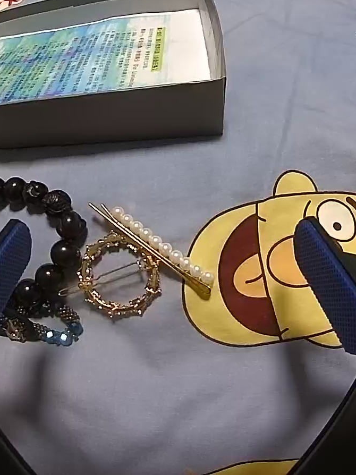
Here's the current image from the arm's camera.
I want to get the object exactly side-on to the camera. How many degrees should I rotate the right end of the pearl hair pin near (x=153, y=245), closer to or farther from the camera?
Turn it farther from the camera by 11°.
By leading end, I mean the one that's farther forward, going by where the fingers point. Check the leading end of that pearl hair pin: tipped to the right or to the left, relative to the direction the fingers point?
Left.
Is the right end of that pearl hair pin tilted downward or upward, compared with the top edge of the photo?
Down.
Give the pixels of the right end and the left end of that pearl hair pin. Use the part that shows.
(x=214, y=288) and (x=93, y=199)
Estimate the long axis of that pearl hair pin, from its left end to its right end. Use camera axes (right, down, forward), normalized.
(0.80, 0.58, -0.14)
